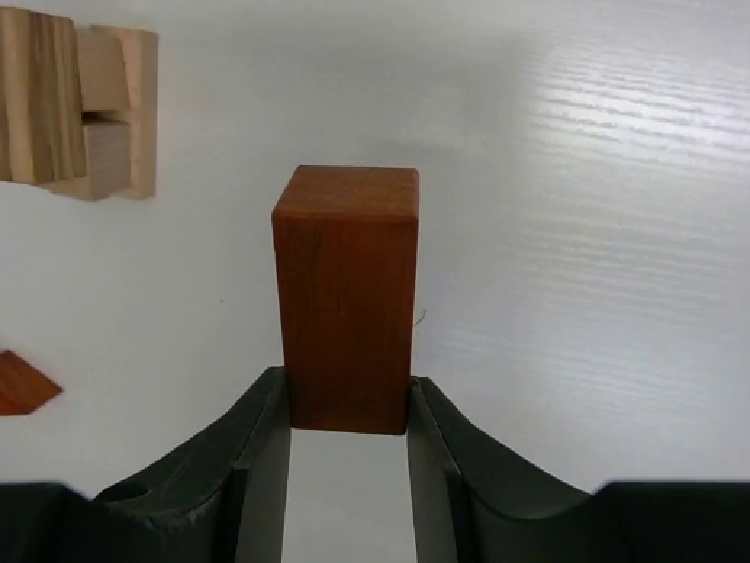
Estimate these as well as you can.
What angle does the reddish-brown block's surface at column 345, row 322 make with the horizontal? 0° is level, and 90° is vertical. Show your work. Normal (right, down, forward): (-0.05, 0.49, -0.87)
Up: (-0.19, 0.29, -0.94)
Result: 14°
